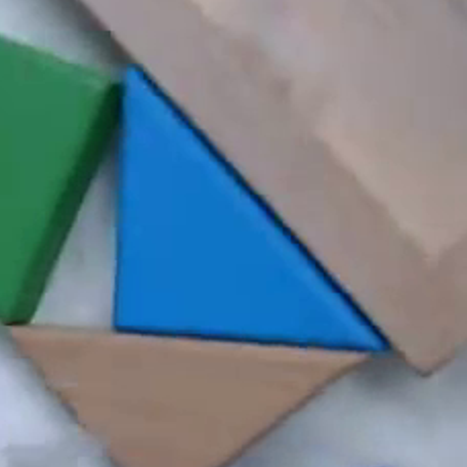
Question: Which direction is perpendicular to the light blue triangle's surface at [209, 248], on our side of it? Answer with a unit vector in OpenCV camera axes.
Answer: (-0.14, -0.05, -0.99)

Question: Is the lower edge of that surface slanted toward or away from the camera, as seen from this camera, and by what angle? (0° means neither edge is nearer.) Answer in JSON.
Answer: {"direction": "toward", "degrees": 2}

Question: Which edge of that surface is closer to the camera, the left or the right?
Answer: The right edge

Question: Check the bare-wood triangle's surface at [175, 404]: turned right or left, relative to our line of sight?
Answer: Left

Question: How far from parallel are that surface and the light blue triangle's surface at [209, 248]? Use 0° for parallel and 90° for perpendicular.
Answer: 7 deg

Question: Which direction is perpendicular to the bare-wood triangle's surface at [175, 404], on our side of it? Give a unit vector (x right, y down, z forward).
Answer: (-0.21, 0.05, -0.98)

